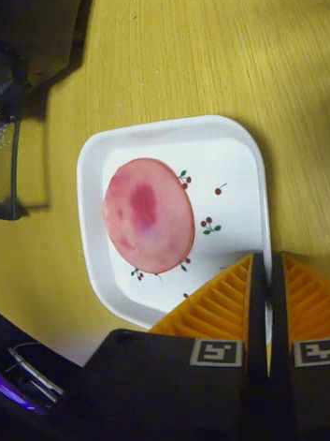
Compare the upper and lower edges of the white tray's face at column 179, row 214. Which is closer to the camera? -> the upper edge
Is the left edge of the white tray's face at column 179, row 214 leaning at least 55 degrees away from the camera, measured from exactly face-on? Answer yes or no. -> no
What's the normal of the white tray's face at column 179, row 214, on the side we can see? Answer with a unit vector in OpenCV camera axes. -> (-0.62, 0.16, -0.77)
